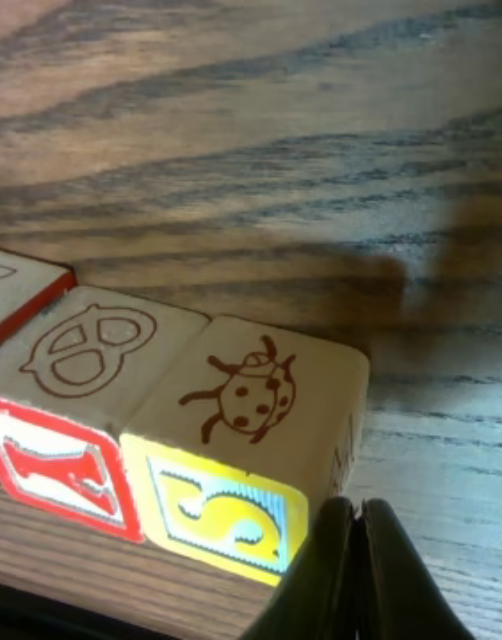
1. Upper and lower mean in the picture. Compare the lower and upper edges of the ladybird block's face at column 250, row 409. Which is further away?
upper
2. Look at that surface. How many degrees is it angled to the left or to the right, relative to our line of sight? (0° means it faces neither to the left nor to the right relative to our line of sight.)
left by 2 degrees
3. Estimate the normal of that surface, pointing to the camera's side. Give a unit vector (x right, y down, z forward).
x=-0.02, y=-0.78, z=-0.63
